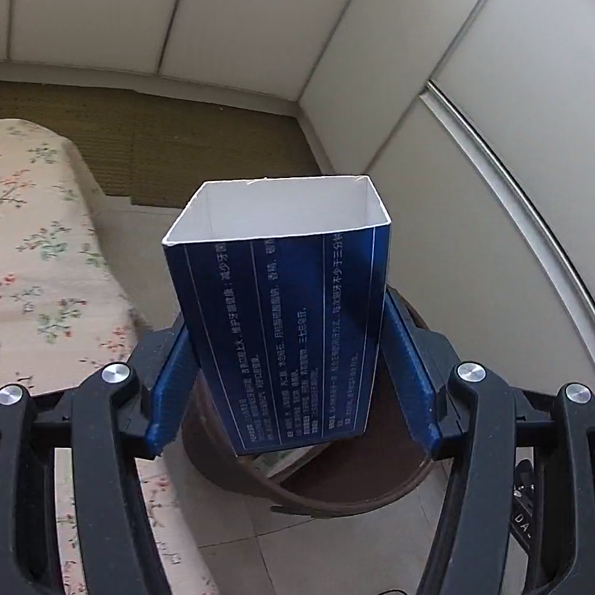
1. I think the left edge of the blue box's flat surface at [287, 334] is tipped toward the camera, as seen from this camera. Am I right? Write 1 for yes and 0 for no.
1
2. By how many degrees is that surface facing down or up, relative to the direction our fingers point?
down by 1°
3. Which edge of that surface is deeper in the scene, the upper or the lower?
lower
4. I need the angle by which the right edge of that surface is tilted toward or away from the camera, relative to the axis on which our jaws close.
away by 9°
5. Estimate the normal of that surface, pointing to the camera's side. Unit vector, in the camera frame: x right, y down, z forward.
(0.18, 0.49, -0.85)
